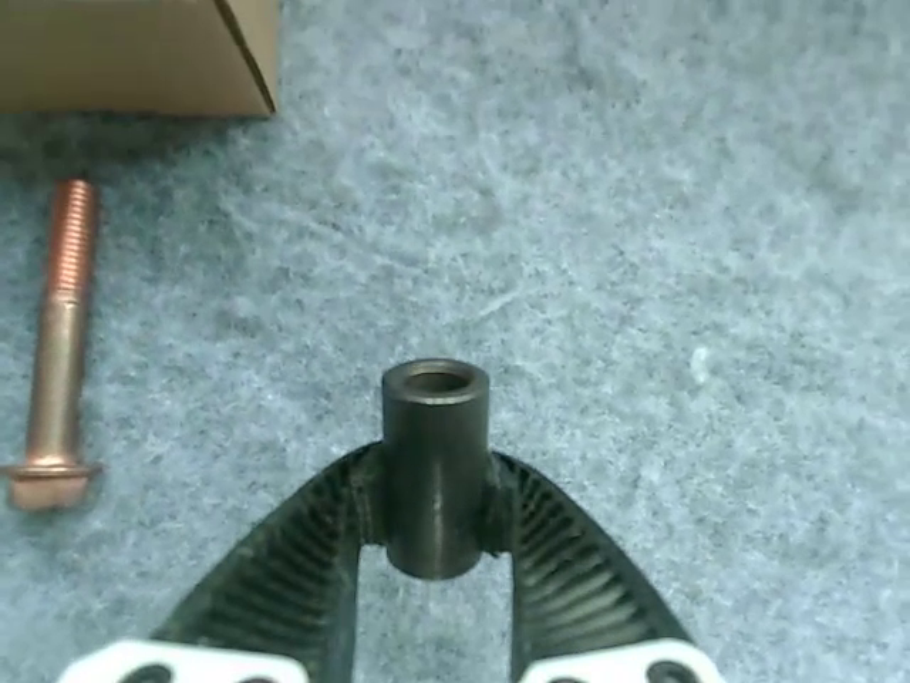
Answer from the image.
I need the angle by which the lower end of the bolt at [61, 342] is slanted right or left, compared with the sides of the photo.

6 deg left

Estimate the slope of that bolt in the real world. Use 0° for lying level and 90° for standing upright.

4 deg

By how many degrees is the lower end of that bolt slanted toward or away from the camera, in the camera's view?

6 deg toward

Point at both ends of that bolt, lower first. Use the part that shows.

[43, 509] and [79, 180]

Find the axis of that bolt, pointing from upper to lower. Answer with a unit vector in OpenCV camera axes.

[-0.02, 0.99, -0.14]

